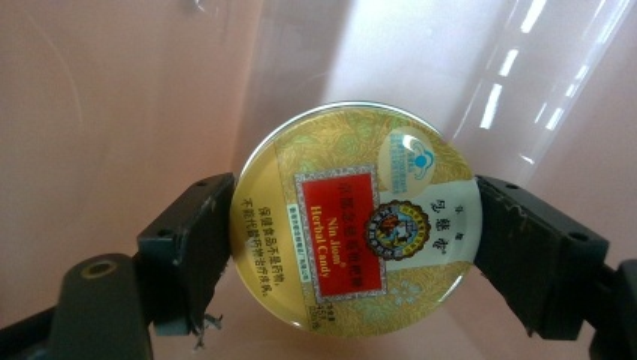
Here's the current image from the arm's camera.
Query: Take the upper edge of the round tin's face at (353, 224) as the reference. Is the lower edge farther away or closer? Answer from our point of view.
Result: Farther away
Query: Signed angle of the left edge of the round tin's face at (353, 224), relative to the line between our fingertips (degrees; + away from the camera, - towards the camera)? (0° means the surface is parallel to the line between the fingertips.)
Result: 0
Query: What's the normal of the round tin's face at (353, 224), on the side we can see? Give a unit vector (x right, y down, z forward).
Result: [0.01, 0.24, -0.97]
